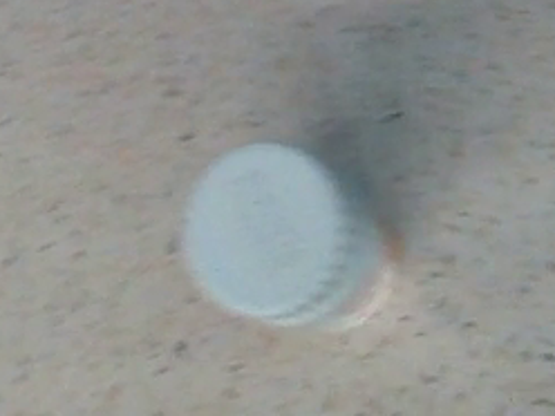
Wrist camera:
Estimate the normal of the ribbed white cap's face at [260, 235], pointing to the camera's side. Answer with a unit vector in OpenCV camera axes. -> [-0.26, -0.16, -0.95]
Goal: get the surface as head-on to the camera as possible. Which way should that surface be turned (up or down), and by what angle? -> Turn it down by 8 degrees.
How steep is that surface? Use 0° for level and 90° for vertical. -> 2 degrees.
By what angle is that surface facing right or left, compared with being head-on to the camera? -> Left by 16 degrees.
